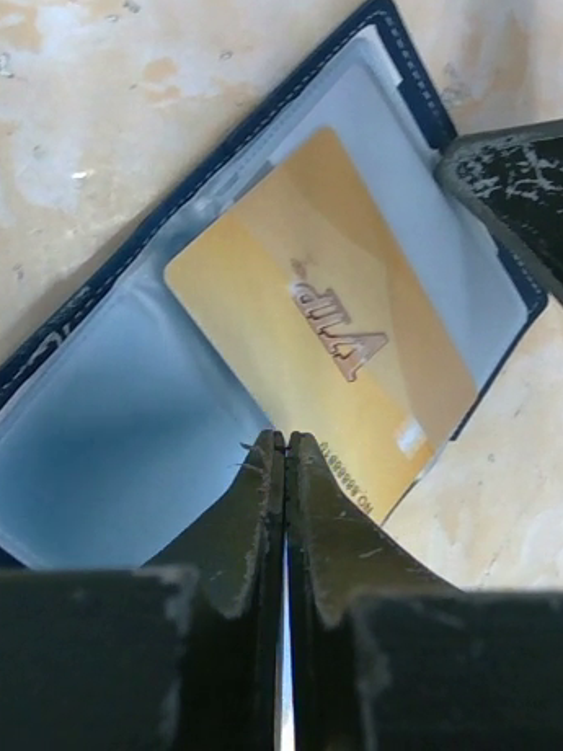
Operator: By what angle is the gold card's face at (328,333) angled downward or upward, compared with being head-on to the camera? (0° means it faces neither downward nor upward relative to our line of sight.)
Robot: Downward by 4°
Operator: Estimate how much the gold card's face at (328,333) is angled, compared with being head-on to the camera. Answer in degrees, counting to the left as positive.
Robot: -36
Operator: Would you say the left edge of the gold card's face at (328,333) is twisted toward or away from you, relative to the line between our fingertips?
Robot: Toward me
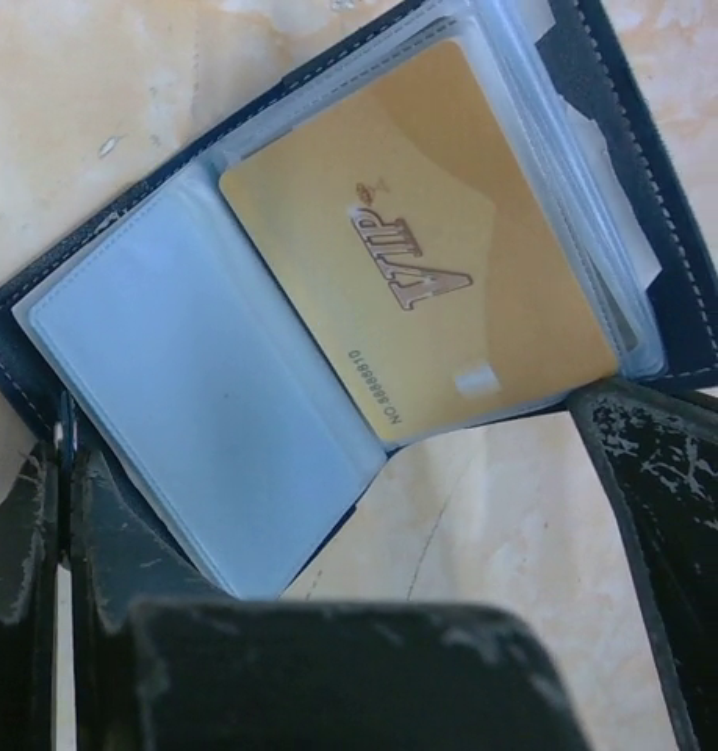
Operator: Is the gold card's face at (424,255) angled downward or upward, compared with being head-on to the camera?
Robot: Downward
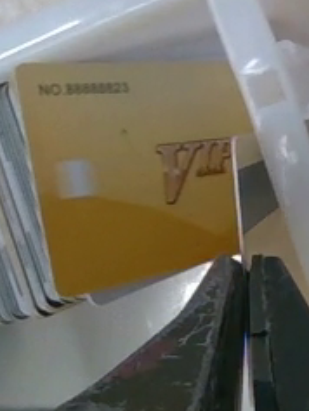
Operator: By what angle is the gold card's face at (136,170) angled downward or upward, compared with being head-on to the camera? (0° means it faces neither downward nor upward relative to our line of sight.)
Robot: Upward by 5°
